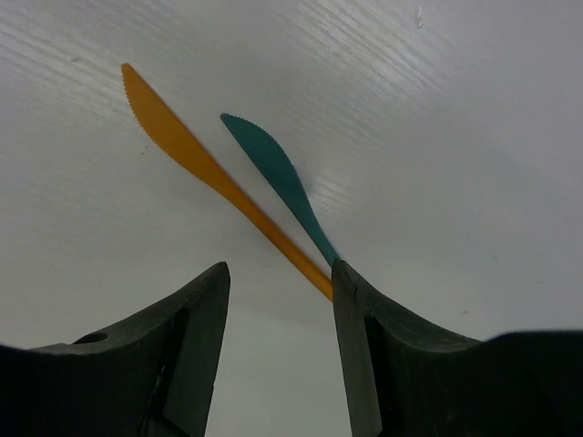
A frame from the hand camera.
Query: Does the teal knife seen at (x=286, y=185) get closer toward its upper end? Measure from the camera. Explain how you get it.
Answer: Ends: upper (x=232, y=106); lower (x=337, y=262)
Axis, lower to upper (right, down, forward): x=-0.50, y=-0.70, z=-0.51
Result: yes
